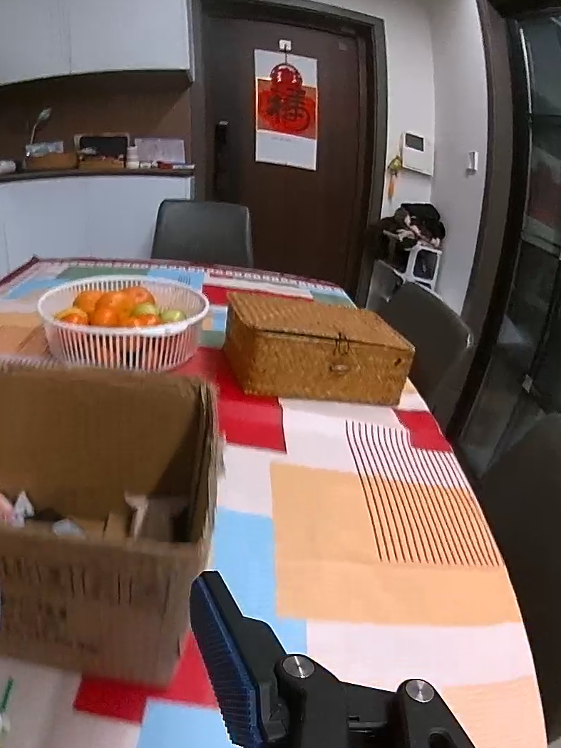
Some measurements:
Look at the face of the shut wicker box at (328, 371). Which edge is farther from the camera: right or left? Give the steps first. Normal (right, down, forward): (0.26, 0.43, -0.86)
Result: right
